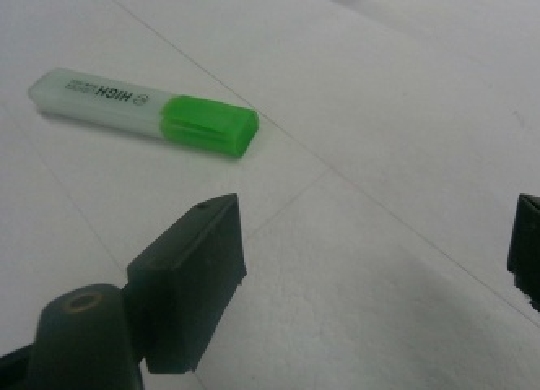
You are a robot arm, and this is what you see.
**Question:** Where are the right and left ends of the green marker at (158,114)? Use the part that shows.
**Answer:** (255,137) and (29,84)

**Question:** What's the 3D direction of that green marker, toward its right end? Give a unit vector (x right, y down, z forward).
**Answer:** [0.89, 0.24, -0.38]

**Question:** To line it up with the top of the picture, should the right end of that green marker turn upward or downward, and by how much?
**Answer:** Turn it up by 13°.

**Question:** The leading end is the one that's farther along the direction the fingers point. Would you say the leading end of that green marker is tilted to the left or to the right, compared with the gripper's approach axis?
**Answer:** Left.

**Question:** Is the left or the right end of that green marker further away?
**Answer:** Left.

